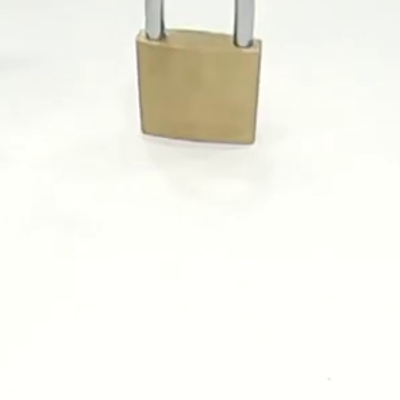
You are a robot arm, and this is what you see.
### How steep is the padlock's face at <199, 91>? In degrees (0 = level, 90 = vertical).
81°

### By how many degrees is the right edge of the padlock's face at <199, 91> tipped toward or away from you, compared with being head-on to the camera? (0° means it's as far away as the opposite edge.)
Toward by 11°

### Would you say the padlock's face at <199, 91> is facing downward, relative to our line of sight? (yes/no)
Yes

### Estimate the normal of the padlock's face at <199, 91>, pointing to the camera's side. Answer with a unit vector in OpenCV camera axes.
(-0.18, 0.41, -0.89)

